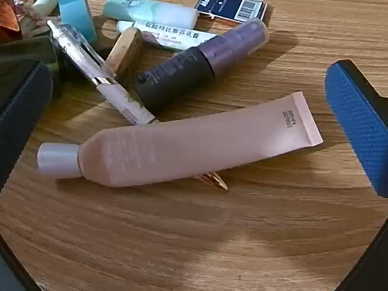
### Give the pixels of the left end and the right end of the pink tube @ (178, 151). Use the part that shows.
(37, 164) and (315, 115)

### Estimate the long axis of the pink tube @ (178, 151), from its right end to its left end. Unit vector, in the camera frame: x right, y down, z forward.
[-0.98, 0.20, 0.09]

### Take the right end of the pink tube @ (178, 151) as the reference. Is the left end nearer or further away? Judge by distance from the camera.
further away

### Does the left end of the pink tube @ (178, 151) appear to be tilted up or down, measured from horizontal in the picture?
down

